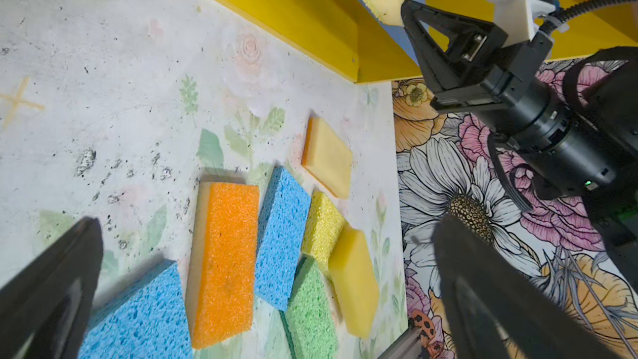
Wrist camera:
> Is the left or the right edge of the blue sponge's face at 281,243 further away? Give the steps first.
Normal (right, down, forward): (0.88, 0.02, -0.47)
Result: the right edge
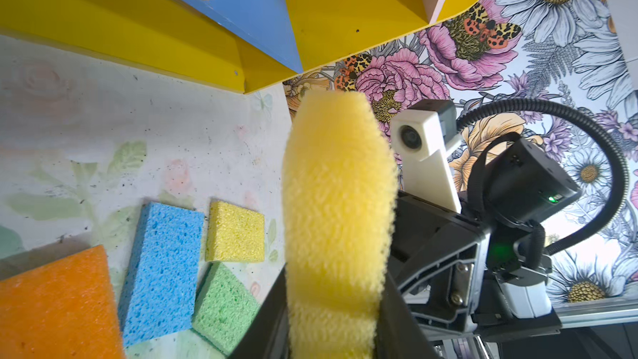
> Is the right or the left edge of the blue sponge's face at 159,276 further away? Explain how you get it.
Normal (right, down, forward): (0.92, -0.22, -0.31)
Result: the right edge
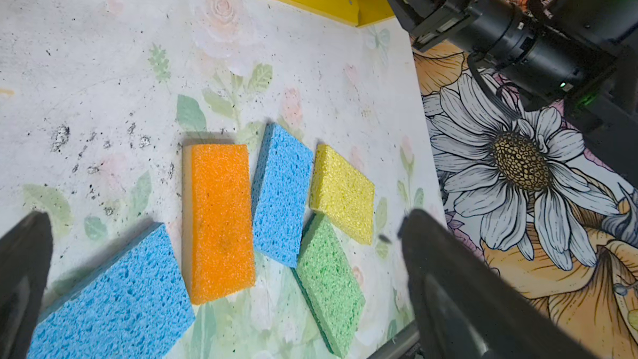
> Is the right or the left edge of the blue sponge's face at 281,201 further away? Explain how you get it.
Normal (right, down, forward): (0.82, -0.02, -0.58)
Result: the right edge
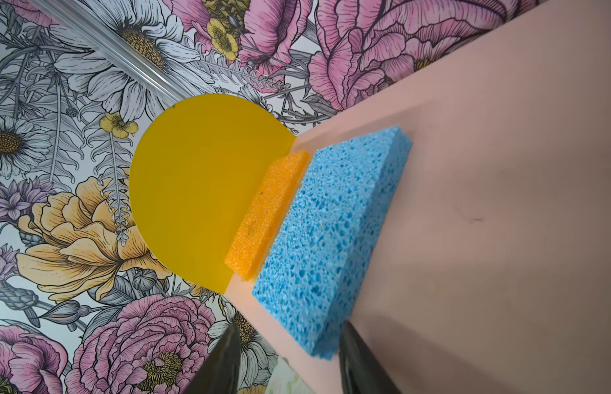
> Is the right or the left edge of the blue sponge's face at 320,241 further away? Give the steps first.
Normal (right, down, forward): (-0.69, -0.49, -0.53)
Result: the left edge
